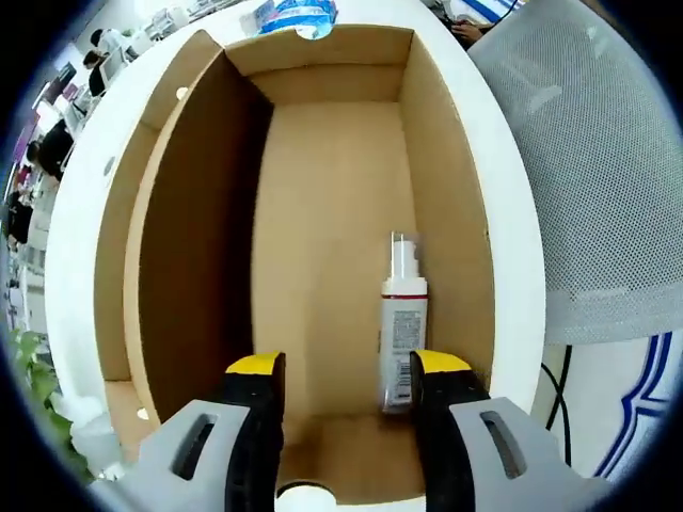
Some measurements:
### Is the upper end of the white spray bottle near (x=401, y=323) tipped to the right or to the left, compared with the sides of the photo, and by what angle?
right by 5 degrees

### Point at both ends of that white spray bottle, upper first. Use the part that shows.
(x=406, y=232) and (x=390, y=413)

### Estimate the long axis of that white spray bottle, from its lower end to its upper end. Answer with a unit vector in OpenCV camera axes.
(0.09, -0.98, 0.20)

